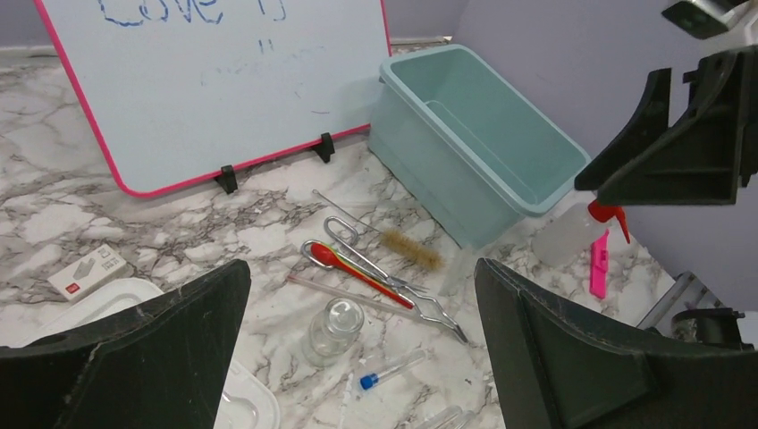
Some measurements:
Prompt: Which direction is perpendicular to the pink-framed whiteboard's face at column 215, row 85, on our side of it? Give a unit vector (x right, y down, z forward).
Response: [0.65, 0.16, -0.74]

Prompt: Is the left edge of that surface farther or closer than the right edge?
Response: closer

